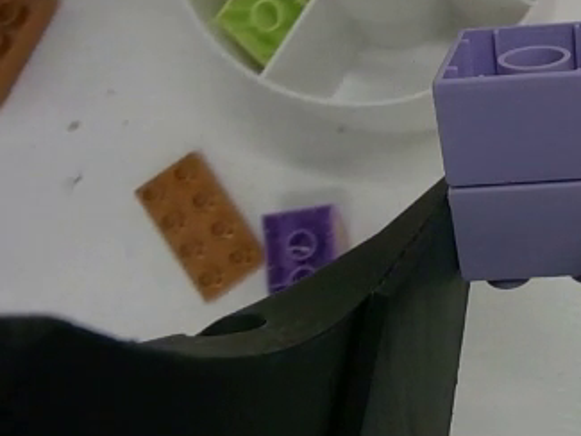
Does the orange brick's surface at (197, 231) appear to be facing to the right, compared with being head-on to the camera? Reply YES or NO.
NO
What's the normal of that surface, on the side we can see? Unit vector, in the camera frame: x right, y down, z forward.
(-0.33, -0.06, -0.94)
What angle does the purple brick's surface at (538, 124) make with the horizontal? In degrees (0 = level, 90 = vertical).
34 degrees
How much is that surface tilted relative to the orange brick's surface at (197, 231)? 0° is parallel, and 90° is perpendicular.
34 degrees
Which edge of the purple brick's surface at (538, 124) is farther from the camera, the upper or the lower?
The lower edge
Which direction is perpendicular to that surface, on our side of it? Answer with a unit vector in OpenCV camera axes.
(-0.33, 0.51, -0.80)
